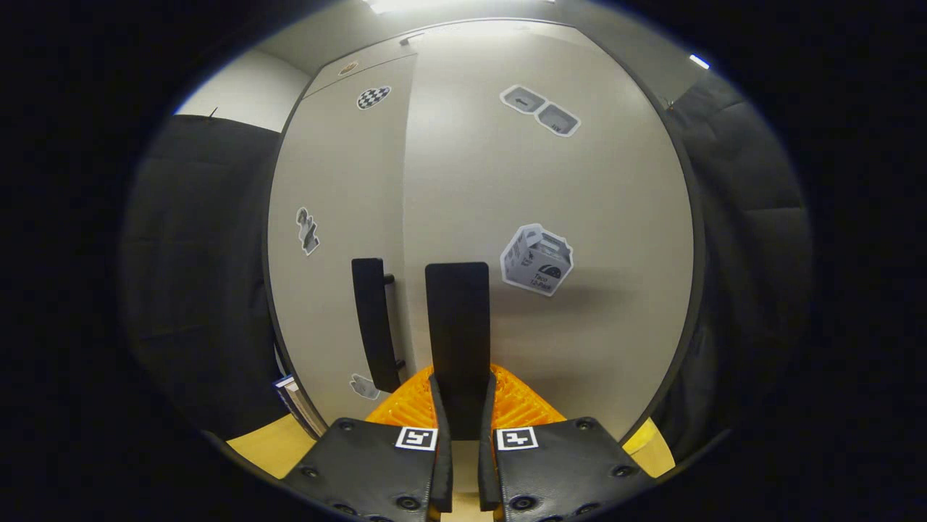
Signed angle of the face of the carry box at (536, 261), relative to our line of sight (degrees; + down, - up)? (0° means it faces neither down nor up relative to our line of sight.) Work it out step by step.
Normal (right, down, forward): [-0.15, 0.09, -0.98]
Result: 5
